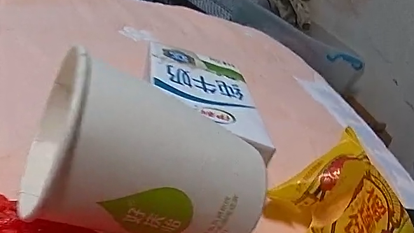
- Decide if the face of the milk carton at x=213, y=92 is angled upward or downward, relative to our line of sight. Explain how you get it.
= Normal (right, down, forward): (0.33, -0.84, -0.43)
Result: up
